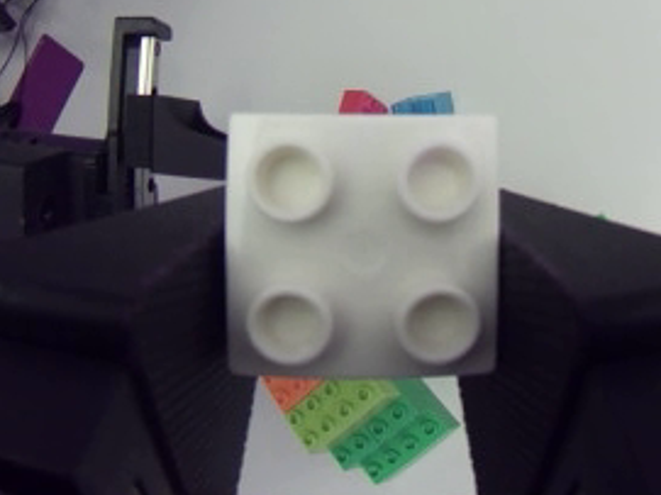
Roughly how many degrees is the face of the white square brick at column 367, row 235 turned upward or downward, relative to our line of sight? 9 deg down
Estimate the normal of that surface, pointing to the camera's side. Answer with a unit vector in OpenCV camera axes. x=-0.03, y=0.18, z=-0.98
